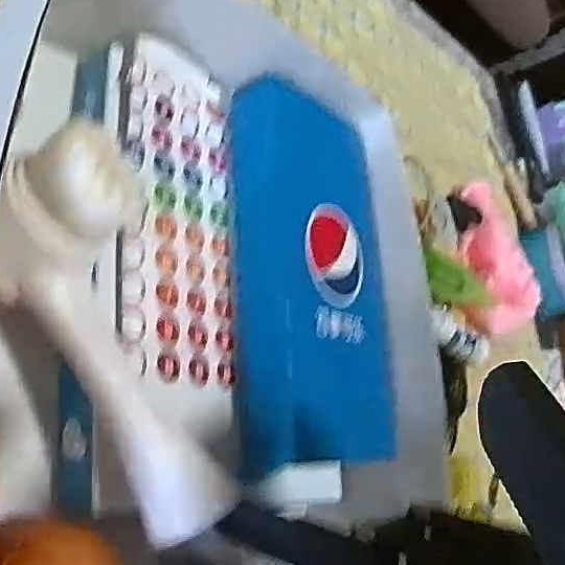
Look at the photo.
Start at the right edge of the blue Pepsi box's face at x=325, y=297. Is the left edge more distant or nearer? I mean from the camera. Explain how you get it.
Normal (right, down, forward): x=0.75, y=-0.22, z=-0.62
Result: Nearer
